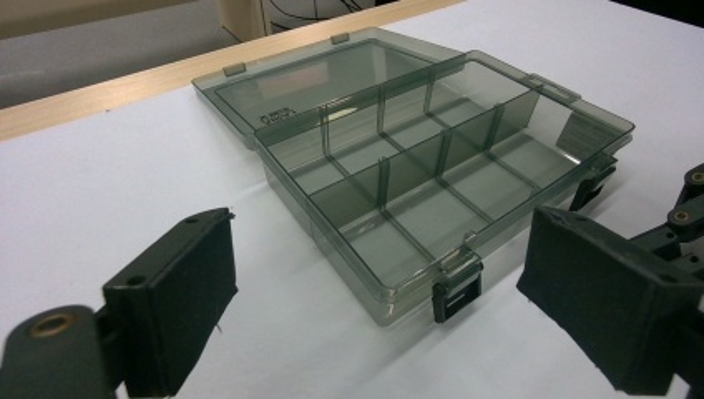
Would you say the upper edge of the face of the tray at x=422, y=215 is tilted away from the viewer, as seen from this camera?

Yep.

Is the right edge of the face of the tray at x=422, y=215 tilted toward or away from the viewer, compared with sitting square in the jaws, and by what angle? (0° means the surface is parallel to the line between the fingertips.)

Away from the viewer by 1°.

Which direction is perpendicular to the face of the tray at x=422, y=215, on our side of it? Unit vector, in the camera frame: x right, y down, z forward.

(0.02, -0.68, -0.74)

